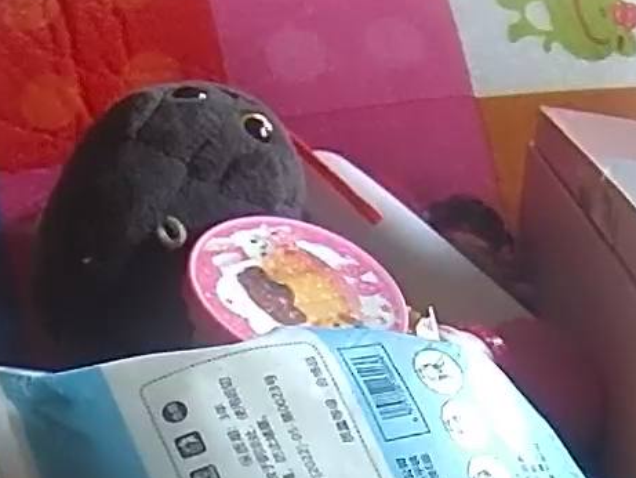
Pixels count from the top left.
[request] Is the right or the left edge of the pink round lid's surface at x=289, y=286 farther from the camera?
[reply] right
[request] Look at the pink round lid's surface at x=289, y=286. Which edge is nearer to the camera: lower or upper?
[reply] lower
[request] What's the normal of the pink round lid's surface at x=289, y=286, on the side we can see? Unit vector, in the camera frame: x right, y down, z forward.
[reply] (0.31, -0.76, -0.57)
